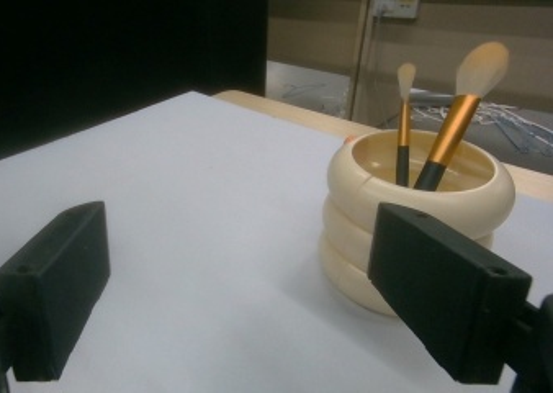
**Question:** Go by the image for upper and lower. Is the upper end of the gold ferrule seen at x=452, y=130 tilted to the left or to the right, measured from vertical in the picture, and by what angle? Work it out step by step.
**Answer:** Ends: upper x=469, y=94; lower x=436, y=163
Result: 26° right.

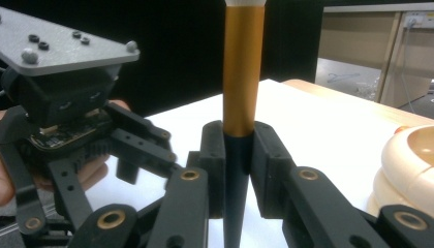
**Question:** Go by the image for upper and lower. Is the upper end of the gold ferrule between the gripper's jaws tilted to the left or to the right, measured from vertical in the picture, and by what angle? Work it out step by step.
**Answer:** Ends: upper x=244, y=6; lower x=239, y=136
Result: 2° right.

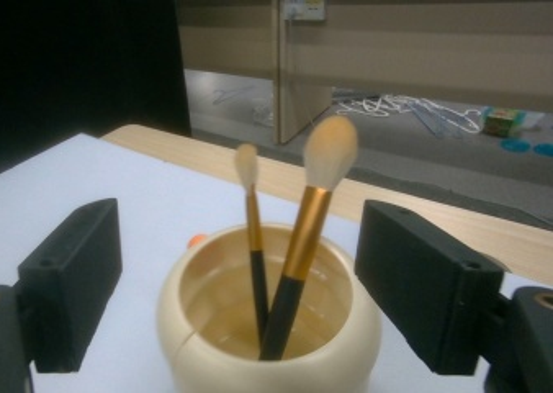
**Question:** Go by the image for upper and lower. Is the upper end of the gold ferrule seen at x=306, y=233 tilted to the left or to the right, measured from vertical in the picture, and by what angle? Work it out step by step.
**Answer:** Ends: upper x=319, y=188; lower x=293, y=278
Result: 17° right.

